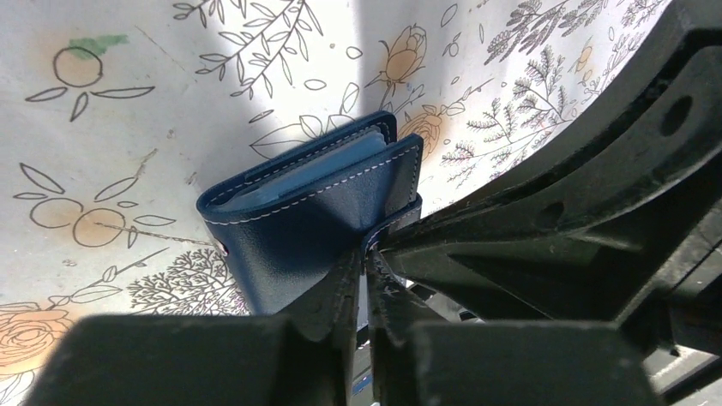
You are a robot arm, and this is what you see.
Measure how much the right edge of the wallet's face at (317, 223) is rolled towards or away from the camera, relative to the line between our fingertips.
34° away from the camera.
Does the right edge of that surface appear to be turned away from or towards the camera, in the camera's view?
Away from the camera.
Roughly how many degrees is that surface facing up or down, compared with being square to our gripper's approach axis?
8° up.
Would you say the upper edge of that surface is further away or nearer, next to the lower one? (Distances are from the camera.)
Nearer.
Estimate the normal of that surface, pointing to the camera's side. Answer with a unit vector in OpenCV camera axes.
[0.55, 0.55, -0.63]
